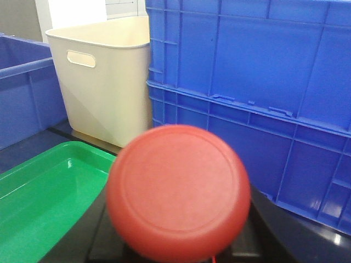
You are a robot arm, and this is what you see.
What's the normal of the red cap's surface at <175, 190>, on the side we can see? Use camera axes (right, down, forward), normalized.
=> [0.05, -0.59, -0.80]
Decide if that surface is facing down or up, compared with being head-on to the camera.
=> up
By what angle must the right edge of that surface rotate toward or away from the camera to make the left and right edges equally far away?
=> turn it toward the camera by 3°
